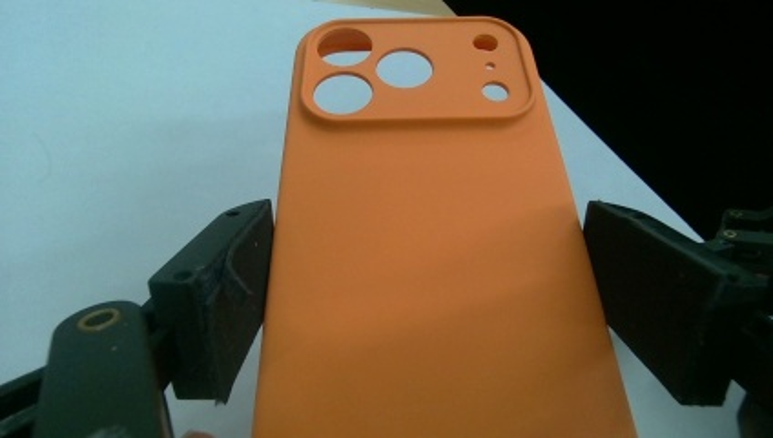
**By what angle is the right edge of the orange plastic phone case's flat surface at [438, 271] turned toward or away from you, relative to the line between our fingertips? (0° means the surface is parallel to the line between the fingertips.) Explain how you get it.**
Normal (right, down, forward): x=0.02, y=-0.41, z=-0.91
Line between the fingertips: x=1.00, y=0.00, z=0.00
Result: Away by 1 deg

